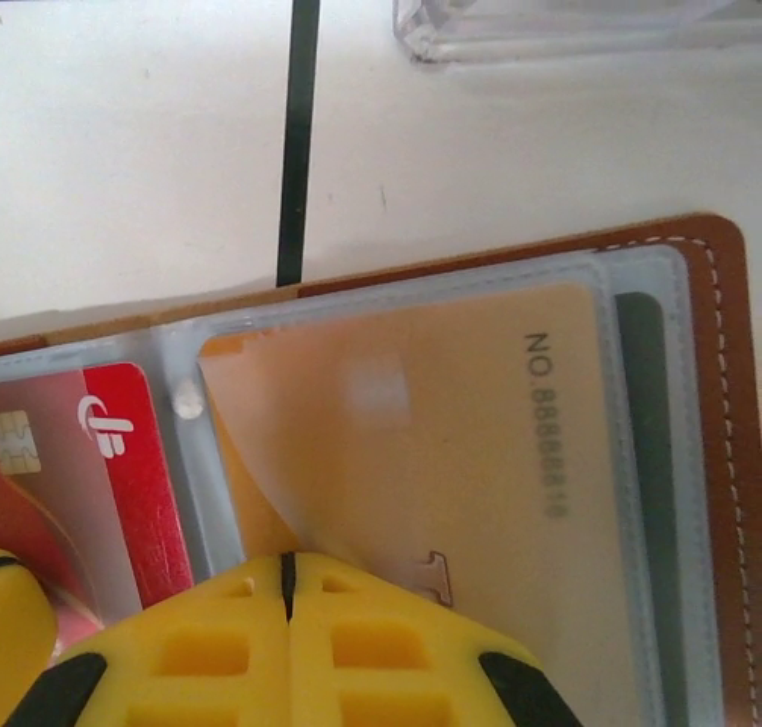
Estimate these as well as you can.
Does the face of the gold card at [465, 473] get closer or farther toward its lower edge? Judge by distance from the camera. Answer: Farther.
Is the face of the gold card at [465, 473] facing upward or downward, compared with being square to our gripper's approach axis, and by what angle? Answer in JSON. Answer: {"direction": "up", "degrees": 18}
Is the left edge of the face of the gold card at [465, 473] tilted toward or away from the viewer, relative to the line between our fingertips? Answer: Away.
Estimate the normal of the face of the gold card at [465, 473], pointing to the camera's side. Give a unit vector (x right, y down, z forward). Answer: [-0.04, 0.14, -0.99]
